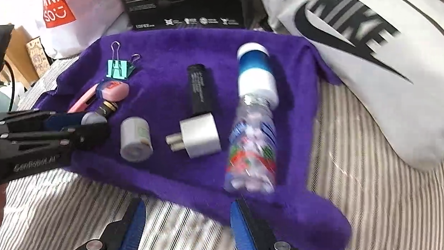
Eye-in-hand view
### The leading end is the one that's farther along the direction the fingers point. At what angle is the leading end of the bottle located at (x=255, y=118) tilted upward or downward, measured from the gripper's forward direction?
45 degrees up

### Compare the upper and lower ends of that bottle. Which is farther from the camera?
upper

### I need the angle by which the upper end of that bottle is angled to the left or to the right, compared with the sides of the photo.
2 degrees right

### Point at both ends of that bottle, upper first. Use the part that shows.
(x=256, y=43) and (x=250, y=193)

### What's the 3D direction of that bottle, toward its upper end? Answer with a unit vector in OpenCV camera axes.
(0.13, -0.79, 0.59)

